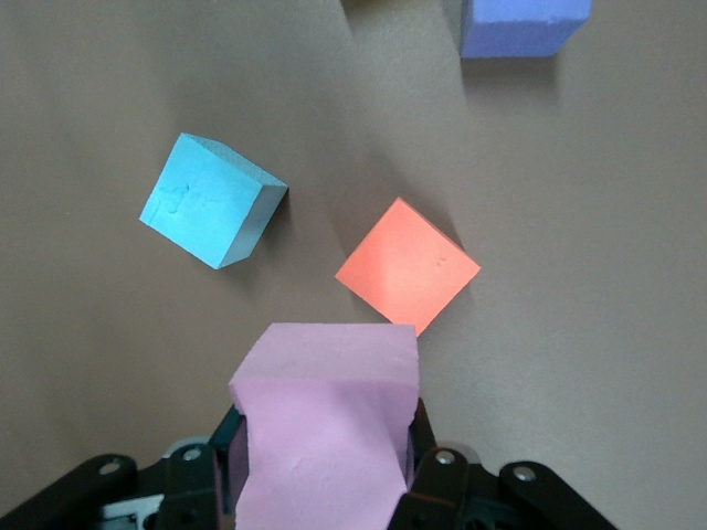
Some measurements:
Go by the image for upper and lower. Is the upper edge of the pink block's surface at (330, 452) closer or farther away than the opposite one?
Closer.
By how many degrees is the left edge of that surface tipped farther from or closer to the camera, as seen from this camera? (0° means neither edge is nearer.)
7 deg farther.
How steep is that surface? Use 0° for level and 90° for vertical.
4 deg.
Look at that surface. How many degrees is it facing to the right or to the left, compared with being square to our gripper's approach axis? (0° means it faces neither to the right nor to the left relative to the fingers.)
3 deg left.
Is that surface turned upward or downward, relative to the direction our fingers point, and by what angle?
3 deg down.
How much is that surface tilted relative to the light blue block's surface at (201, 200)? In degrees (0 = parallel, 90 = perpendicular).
4 deg.
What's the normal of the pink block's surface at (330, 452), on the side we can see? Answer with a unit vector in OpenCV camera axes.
[-0.07, 0.12, -0.99]
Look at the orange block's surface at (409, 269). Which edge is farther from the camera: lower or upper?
Lower.
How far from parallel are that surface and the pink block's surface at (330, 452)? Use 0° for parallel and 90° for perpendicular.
4 deg.
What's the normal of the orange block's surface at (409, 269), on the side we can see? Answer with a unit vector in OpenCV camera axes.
[-0.12, 0.16, -0.98]
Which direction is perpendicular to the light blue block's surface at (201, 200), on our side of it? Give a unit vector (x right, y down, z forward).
[-0.12, 0.18, -0.98]
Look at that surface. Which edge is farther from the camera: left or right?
Left.
